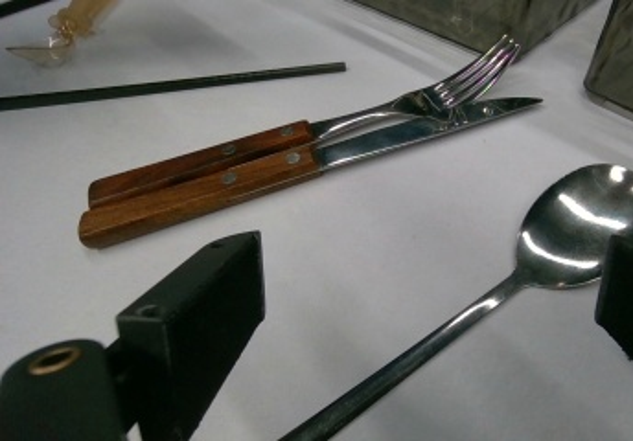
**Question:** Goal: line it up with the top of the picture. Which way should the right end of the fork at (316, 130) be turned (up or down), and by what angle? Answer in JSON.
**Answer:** {"turn": "down", "degrees": 16}

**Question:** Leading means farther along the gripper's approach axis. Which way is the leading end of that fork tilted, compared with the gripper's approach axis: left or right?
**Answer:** Right.

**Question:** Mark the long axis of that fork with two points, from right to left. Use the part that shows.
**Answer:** (524, 72) and (84, 197)

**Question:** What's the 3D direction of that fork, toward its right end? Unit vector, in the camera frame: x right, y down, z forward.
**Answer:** (0.95, -0.31, 0.02)

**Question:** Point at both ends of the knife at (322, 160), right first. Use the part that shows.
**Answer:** (539, 95) and (78, 234)

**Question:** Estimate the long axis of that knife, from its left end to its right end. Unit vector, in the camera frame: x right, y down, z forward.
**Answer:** (0.95, -0.31, 0.00)

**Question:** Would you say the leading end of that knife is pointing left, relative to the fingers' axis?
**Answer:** No.

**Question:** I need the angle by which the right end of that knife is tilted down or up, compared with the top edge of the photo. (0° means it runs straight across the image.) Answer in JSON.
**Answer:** {"direction": "up", "degrees": 17}

